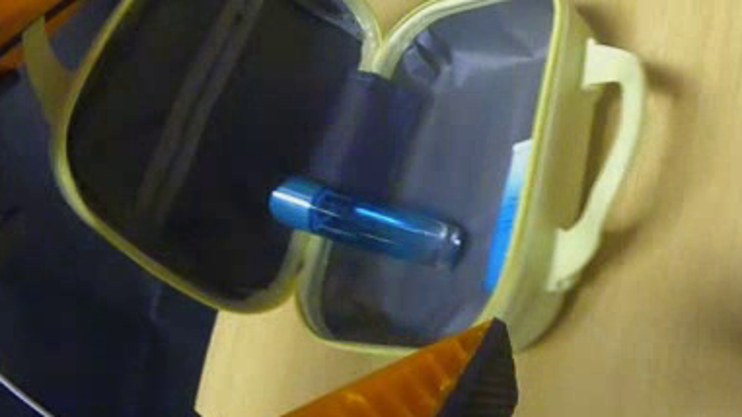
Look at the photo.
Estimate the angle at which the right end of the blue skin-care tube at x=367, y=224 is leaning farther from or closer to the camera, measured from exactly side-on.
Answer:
8° closer
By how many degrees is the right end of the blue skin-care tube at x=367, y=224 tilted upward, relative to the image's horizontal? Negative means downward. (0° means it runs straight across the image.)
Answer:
-16
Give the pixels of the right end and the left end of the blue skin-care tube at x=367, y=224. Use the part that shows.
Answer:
x=465, y=251 and x=270, y=194
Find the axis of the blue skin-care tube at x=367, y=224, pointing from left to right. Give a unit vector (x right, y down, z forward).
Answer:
(0.95, 0.29, -0.13)
